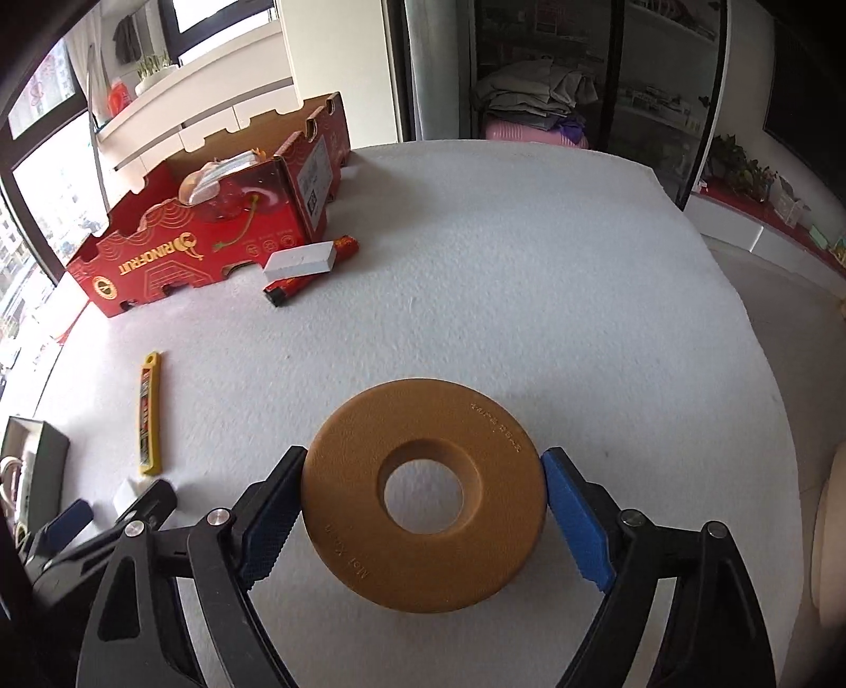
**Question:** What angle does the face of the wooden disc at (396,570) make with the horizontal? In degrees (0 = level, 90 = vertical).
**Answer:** 7 degrees

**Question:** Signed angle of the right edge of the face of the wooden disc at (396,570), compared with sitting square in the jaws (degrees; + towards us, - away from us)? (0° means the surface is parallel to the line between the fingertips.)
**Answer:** -3

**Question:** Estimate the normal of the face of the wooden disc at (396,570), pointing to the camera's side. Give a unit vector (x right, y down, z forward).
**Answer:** [0.04, -0.57, -0.82]

